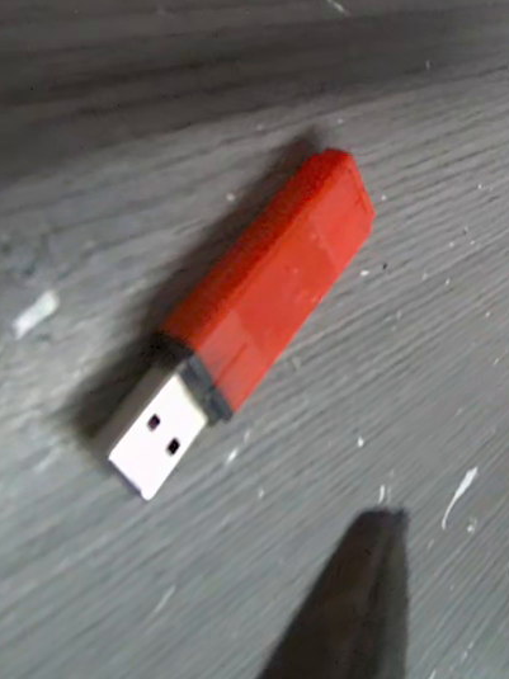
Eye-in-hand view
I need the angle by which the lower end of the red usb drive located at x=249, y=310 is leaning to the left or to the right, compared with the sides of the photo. 38 degrees left
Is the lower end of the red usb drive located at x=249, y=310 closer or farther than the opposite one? Closer
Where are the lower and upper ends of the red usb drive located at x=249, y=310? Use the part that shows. x=118, y=479 and x=361, y=165
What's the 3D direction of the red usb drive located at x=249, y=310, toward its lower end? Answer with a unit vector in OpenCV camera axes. [-0.60, 0.76, -0.25]
